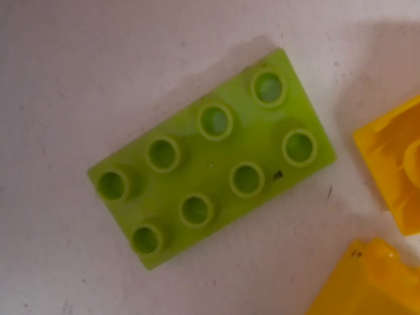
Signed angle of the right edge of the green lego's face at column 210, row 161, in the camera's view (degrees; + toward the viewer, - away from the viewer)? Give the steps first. Normal (right, down, forward): (-0.29, 0.06, -0.96)
Result: 17
